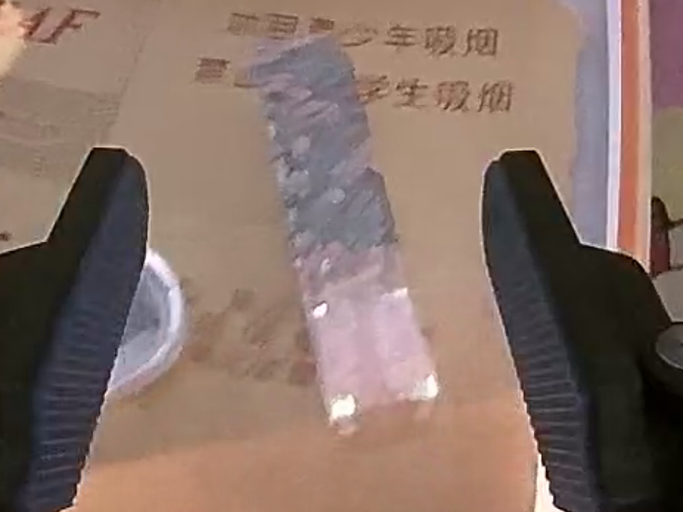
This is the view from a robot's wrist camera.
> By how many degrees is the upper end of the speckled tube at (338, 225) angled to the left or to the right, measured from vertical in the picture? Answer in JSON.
{"direction": "left", "degrees": 14}
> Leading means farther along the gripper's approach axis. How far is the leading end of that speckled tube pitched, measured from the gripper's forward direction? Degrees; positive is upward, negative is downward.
38
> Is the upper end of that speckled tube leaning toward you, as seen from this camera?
No.
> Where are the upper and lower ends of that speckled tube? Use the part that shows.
(290, 34) and (388, 415)
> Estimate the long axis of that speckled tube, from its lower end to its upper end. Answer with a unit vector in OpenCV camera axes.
[-0.23, -0.93, 0.28]
